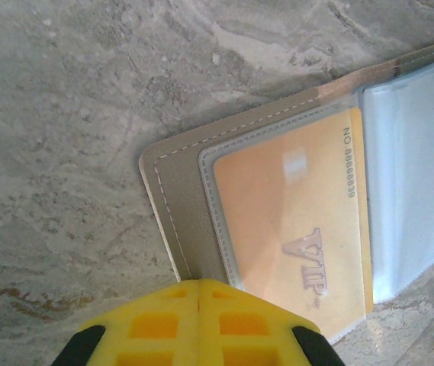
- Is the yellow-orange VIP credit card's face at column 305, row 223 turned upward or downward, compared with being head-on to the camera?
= down
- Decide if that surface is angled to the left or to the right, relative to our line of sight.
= right
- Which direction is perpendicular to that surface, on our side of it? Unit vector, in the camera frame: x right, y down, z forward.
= [0.45, 0.20, -0.87]
